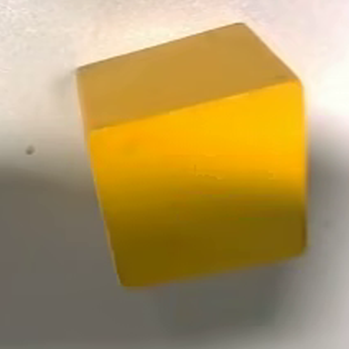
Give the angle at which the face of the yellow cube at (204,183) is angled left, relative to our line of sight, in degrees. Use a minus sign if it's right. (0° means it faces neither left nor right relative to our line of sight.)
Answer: -12
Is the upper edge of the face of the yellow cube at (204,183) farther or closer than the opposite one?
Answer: closer
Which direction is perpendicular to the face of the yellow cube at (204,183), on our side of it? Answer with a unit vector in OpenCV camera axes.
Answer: (0.16, 0.42, -0.89)
